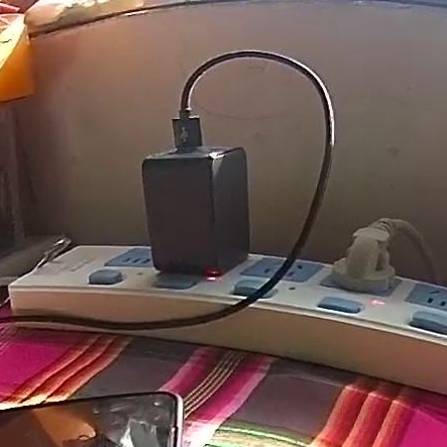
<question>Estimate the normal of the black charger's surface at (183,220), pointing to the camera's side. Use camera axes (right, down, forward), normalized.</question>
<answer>(-0.35, 0.28, -0.89)</answer>
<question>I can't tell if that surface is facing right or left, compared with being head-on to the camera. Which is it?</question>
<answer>left</answer>
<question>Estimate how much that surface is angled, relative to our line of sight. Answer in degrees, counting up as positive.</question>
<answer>-18</answer>
